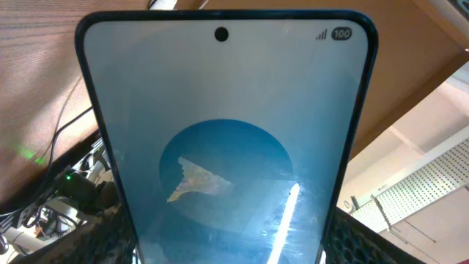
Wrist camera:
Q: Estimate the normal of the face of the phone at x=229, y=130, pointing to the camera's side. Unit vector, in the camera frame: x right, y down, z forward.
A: x=-0.03, y=0.43, z=-0.90
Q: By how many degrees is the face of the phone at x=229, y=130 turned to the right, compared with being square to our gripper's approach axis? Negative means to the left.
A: -1
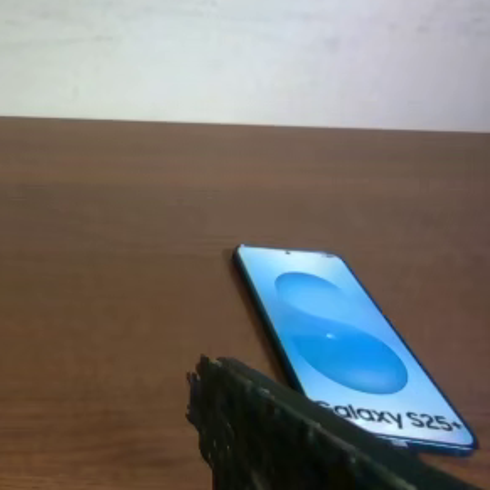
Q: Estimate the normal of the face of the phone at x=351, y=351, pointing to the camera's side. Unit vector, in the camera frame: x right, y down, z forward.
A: x=0.26, y=-0.81, z=-0.53
